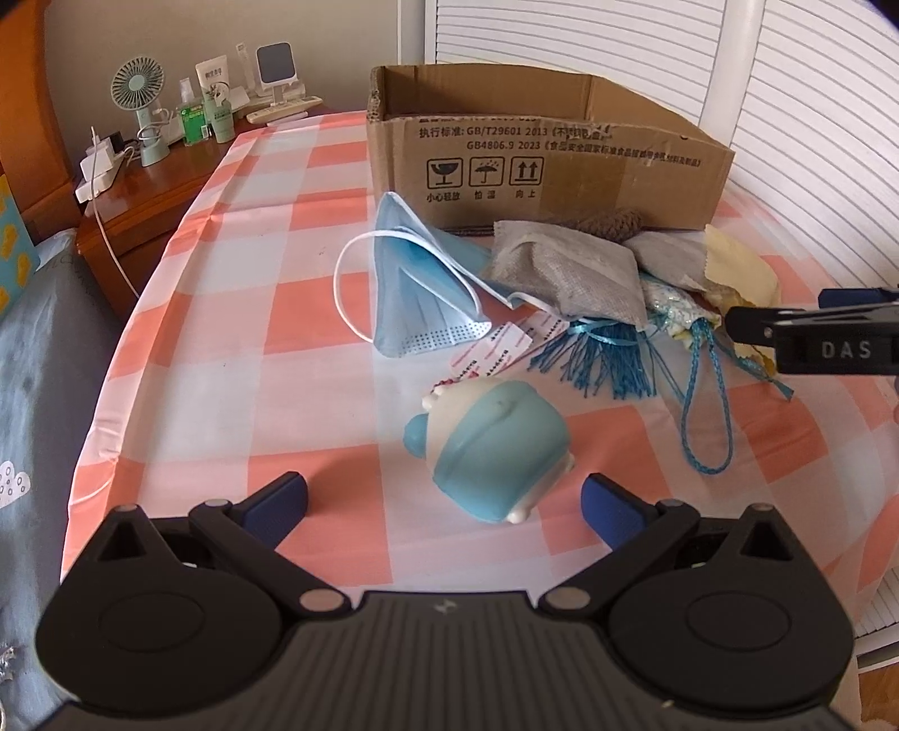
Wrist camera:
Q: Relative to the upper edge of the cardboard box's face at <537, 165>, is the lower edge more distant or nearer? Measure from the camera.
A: more distant
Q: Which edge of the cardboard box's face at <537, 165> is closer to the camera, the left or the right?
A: the left edge
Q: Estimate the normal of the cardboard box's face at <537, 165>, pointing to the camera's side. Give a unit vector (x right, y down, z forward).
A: (0.17, 0.76, -0.63)
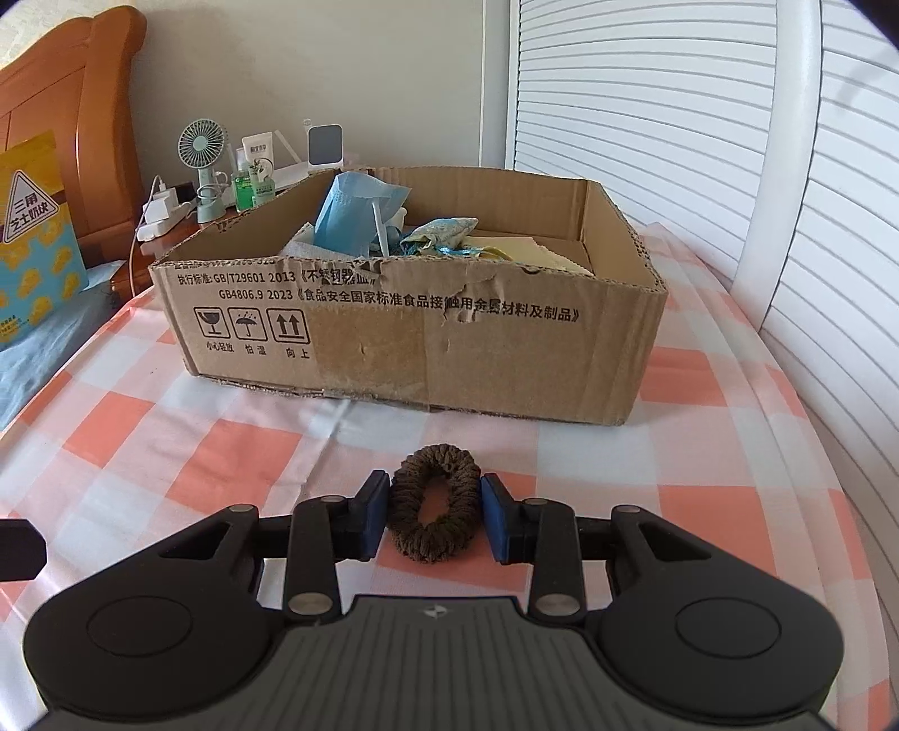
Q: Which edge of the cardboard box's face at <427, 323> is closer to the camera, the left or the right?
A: the right edge
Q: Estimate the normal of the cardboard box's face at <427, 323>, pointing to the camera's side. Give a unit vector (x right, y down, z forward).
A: (-0.17, 0.60, -0.78)
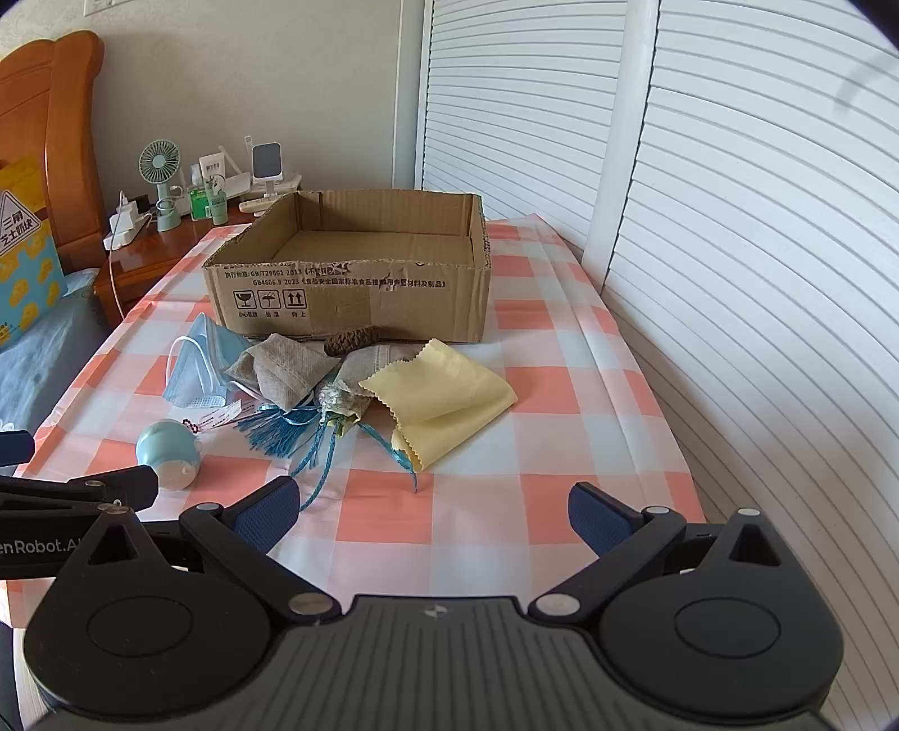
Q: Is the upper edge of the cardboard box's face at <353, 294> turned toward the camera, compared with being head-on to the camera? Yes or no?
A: yes
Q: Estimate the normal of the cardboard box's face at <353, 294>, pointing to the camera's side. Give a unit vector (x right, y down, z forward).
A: (0.01, 0.63, -0.78)
